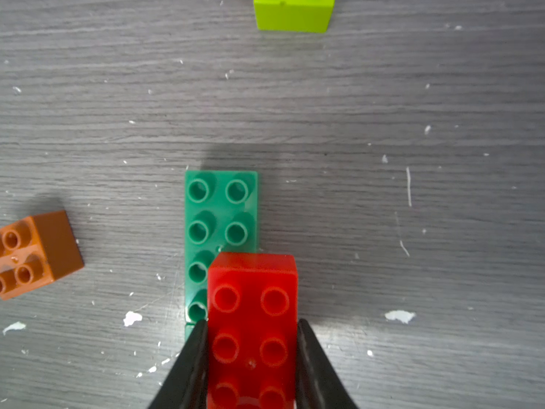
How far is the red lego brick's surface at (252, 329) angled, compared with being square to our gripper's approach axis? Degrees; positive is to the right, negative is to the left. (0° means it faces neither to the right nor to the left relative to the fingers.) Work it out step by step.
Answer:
Normal (right, down, forward): (0.03, 0.08, -1.00)
Fingers: (-0.06, -0.49, 0.87)
Result: -2
